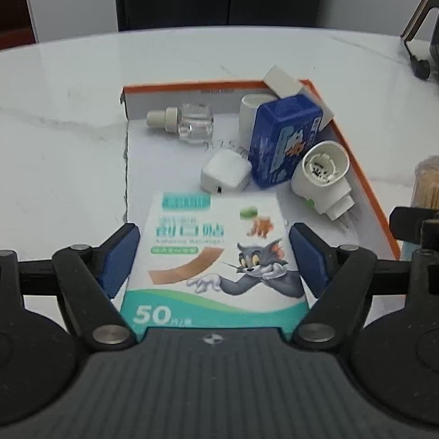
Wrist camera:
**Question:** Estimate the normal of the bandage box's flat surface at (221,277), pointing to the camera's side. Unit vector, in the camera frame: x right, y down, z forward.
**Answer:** x=0.02, y=-0.53, z=-0.85

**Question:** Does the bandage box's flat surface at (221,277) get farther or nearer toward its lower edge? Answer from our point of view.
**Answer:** Nearer.

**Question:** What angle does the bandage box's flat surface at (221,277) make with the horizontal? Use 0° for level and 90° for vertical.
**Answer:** 3°.

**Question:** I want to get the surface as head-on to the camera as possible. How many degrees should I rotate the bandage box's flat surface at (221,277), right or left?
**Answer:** Turn it 2° left.

